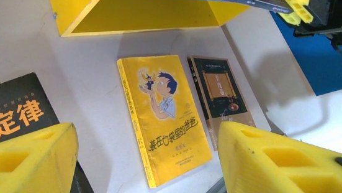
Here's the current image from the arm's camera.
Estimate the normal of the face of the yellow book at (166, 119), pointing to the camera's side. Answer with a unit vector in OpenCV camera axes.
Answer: (0.64, -0.28, -0.72)
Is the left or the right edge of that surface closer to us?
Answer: the left edge
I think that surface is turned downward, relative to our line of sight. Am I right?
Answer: no
